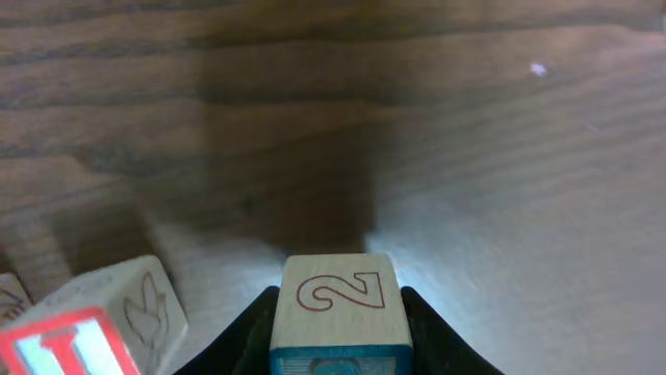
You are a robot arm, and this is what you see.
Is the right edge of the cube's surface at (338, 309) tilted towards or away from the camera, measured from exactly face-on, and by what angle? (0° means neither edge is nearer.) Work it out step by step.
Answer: Normal (right, down, forward): [0.00, -0.87, -0.50]
Result: 1 degree away
